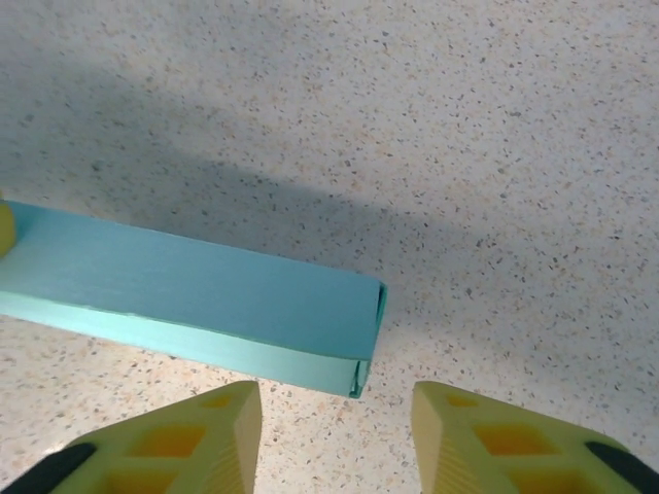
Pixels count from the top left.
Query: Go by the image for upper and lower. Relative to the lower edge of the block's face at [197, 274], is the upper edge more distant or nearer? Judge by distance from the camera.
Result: more distant
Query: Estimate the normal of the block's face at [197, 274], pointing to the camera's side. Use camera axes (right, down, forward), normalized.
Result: [0.09, -0.72, -0.69]
